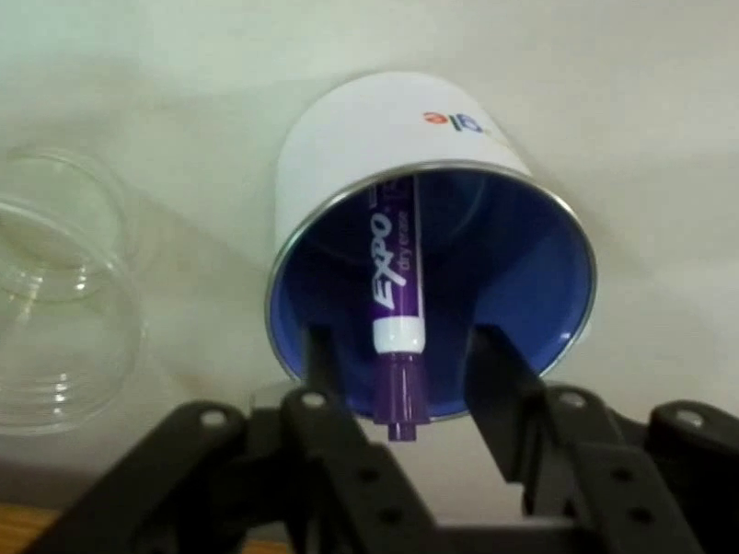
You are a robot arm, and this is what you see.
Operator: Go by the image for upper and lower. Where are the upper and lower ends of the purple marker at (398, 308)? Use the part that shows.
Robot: (392, 178) and (403, 440)
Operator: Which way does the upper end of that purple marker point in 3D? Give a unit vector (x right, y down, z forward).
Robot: [-0.04, -0.98, 0.21]
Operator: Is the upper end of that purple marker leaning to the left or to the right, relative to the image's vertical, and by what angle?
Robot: 2 deg to the left
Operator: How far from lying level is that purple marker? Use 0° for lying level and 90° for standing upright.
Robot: 46 deg
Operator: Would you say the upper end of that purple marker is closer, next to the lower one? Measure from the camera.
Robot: No
